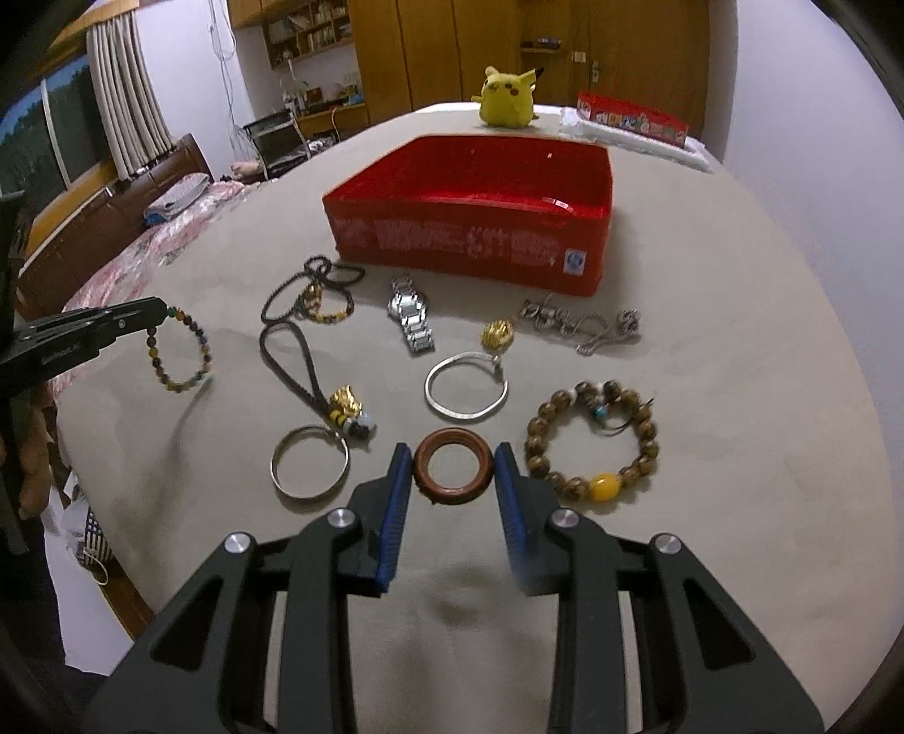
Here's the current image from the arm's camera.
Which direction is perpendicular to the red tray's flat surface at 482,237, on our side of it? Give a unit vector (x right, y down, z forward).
x=-0.36, y=0.73, z=-0.59
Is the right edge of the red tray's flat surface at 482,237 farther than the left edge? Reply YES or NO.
NO
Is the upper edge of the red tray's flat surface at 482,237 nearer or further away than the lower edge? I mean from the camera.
Nearer
